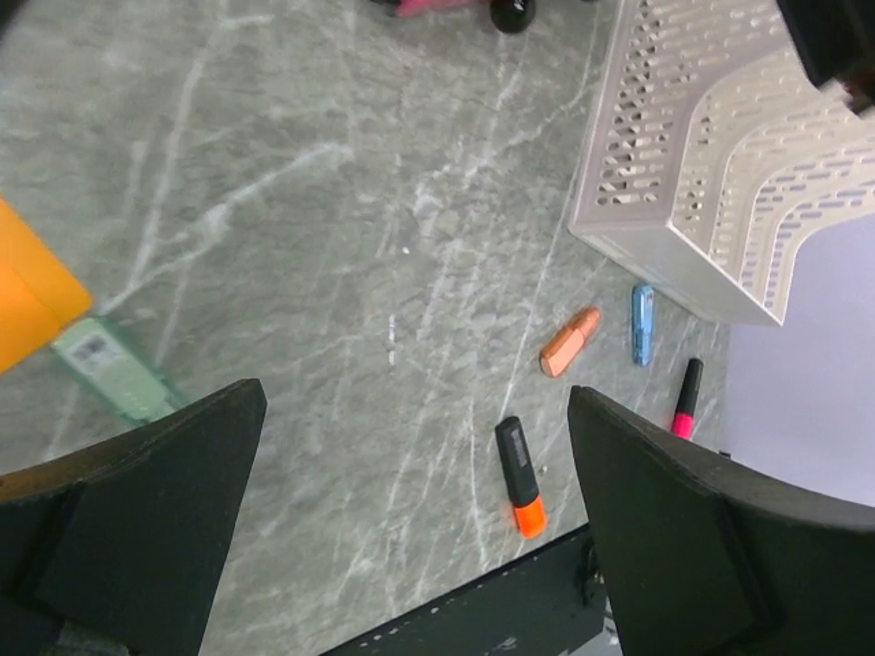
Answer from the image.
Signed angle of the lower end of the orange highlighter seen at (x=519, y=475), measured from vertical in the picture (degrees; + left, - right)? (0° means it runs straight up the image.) -14
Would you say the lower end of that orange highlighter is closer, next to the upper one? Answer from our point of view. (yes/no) no
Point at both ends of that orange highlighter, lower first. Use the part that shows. (x=535, y=537) and (x=505, y=418)
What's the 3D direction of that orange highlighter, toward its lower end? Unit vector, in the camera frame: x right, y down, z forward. x=0.26, y=0.92, z=0.30
